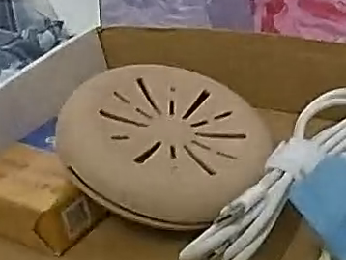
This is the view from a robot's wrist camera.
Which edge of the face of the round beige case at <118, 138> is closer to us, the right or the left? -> the left edge
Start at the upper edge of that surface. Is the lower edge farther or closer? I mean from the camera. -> closer
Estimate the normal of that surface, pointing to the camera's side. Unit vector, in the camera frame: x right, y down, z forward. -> [0.24, -0.72, -0.65]
